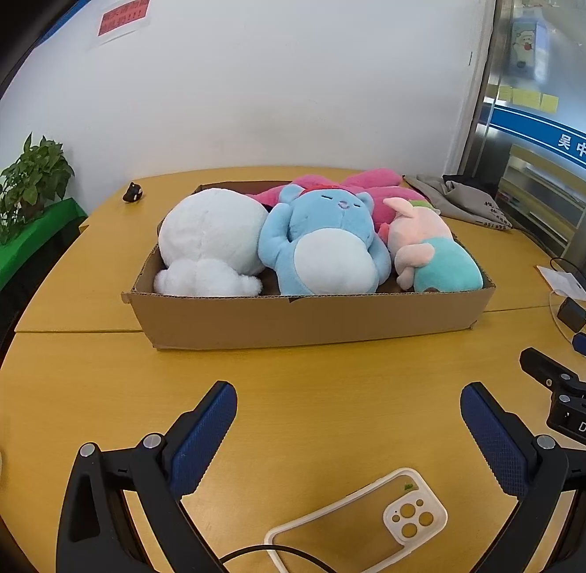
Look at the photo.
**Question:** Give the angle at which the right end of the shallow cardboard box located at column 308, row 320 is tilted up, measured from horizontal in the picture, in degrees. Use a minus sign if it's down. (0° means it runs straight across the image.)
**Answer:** 2

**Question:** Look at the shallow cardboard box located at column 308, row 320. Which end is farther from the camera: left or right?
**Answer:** Right

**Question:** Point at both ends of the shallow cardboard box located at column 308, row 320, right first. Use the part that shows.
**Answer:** column 495, row 310 and column 122, row 326

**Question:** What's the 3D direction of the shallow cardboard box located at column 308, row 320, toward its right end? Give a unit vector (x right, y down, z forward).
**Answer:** (1.00, -0.02, 0.09)

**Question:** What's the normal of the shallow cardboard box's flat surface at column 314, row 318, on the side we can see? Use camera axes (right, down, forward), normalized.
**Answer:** (0.08, 0.69, -0.72)

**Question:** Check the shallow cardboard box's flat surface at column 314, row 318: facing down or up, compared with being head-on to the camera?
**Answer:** Down

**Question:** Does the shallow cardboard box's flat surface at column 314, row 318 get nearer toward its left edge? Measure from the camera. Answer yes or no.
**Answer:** Yes

